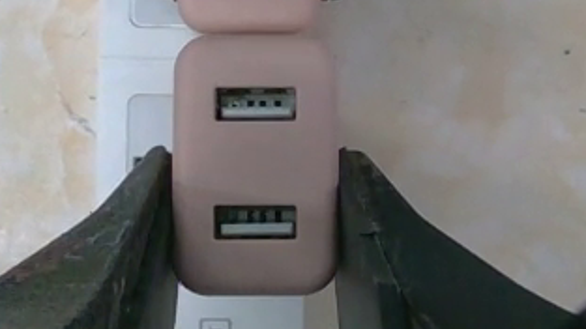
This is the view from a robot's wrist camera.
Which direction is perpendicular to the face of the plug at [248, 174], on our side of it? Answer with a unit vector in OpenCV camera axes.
[0.05, -0.02, -1.00]
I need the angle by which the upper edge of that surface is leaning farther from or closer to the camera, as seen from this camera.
farther from the camera by 1 degree
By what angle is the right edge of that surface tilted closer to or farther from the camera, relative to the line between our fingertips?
farther from the camera by 2 degrees
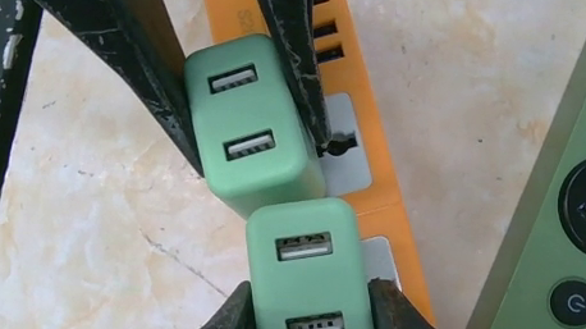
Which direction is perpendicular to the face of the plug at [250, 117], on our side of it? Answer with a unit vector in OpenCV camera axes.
[-0.15, -0.29, -0.95]
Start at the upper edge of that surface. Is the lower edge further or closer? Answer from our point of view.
closer
